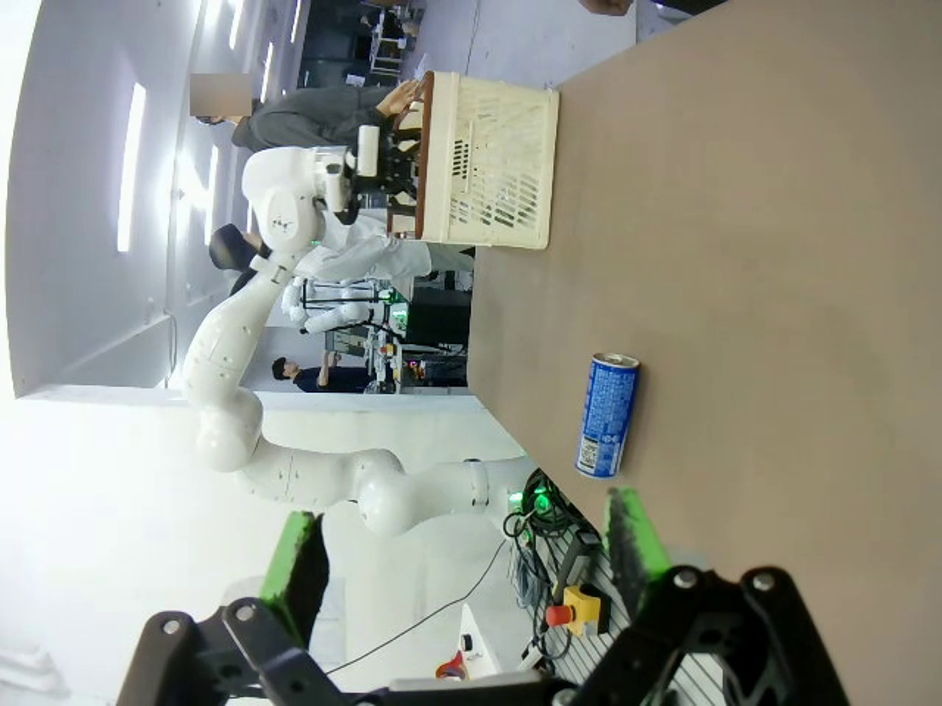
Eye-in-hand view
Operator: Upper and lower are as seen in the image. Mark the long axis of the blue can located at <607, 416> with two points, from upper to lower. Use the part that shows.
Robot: <618, 354> and <594, 477>
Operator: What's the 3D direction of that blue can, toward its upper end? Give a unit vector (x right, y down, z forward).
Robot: x=0.10, y=-0.96, z=-0.26
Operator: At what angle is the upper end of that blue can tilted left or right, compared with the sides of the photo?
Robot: Right by 11°
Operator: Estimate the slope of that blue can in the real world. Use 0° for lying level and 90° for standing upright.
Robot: 1°
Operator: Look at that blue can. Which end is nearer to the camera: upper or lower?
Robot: Upper
